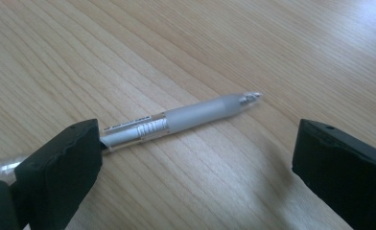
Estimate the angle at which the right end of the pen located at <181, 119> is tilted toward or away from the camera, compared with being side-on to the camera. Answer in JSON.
{"direction": "away", "degrees": 10}
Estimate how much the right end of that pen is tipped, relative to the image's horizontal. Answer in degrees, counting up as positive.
16
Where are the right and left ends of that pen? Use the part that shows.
<261, 96> and <100, 142>
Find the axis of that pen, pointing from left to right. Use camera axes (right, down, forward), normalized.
x=0.95, y=-0.27, z=0.18
